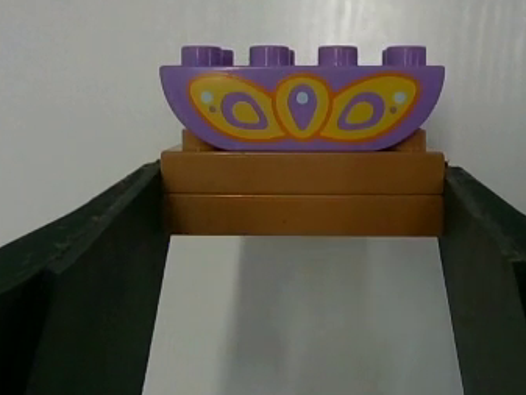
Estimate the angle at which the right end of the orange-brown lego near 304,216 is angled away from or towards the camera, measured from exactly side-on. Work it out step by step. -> Ends: right 443,214; left 164,216
Axis, left to right (right, down, forward): (0.99, 0.00, -0.11)
Result: towards by 2°
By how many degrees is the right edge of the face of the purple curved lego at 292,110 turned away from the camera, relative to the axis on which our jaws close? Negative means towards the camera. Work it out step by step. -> Normal (right, down, forward): (-0.11, 0.25, -0.96)
Line between the fingertips: (0.99, 0.00, -0.11)
Result: 0
